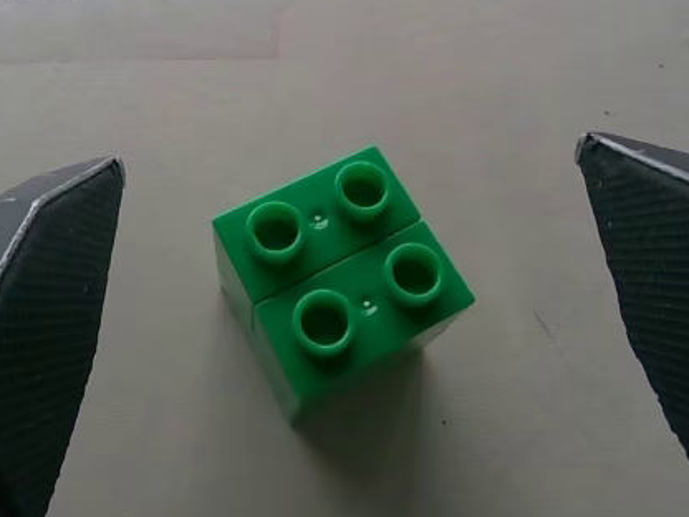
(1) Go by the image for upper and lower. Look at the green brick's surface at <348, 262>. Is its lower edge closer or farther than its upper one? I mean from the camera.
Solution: Closer.
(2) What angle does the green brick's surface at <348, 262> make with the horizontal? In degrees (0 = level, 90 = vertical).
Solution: 3 degrees.
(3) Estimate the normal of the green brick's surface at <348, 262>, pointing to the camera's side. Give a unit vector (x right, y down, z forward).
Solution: (0.10, -0.32, -0.94)
